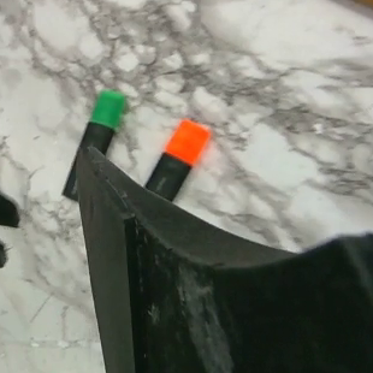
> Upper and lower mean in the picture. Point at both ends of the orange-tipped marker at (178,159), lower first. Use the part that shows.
(157,194) and (198,123)
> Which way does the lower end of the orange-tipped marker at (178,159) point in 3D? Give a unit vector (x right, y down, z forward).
(-0.48, 0.86, -0.18)
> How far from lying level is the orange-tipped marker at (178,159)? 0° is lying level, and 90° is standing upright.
0°.
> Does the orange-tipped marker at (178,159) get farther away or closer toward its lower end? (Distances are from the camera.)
Closer.
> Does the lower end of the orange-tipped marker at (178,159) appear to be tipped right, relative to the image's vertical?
No.
